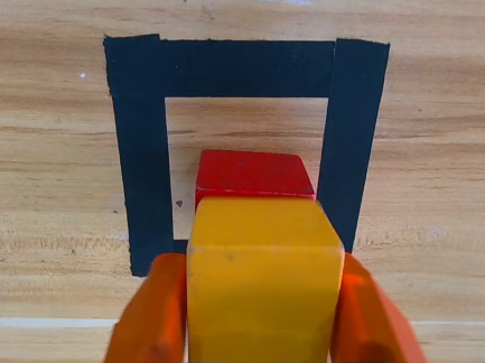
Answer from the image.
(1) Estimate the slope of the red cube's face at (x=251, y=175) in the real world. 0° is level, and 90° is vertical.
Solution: 87 degrees.
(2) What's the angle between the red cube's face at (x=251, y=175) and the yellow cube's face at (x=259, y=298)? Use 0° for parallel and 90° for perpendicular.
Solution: 86 degrees.
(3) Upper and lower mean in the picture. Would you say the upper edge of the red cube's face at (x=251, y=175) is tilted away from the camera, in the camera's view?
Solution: Yes.
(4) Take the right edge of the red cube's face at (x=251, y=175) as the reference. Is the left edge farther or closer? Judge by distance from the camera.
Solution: Closer.
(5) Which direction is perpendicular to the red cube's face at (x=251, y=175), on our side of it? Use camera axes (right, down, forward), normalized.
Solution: [0.08, -0.94, -0.34]
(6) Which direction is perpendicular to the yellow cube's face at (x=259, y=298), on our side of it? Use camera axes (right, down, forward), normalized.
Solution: [0.06, 0.28, -0.96]
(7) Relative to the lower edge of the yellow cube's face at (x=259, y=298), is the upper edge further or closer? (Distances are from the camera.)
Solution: Closer.
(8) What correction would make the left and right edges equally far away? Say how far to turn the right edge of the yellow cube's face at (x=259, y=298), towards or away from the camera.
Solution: Turn it 6 degrees towards the camera.
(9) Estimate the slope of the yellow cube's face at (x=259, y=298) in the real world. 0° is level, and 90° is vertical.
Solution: 7 degrees.
